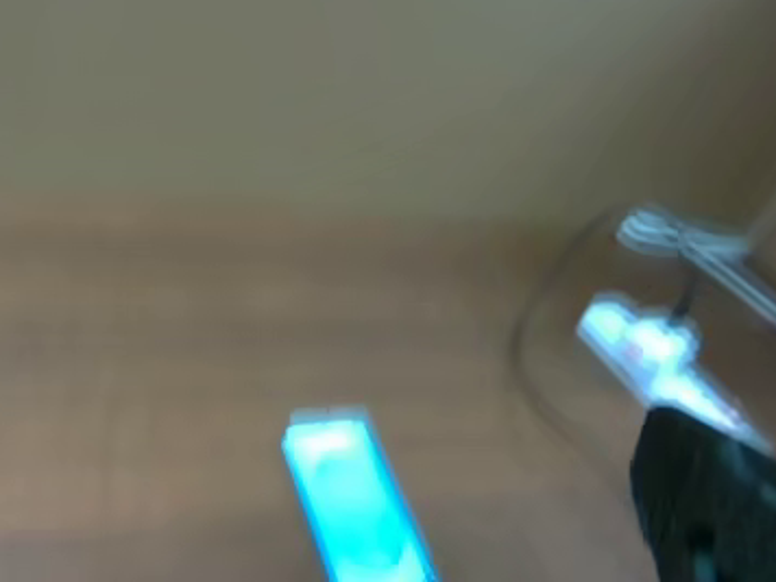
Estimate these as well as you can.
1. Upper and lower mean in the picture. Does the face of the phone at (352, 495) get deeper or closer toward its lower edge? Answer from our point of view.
closer
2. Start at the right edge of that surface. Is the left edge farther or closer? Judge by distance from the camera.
closer
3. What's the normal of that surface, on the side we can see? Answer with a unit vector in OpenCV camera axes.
x=0.28, y=-0.77, z=-0.57
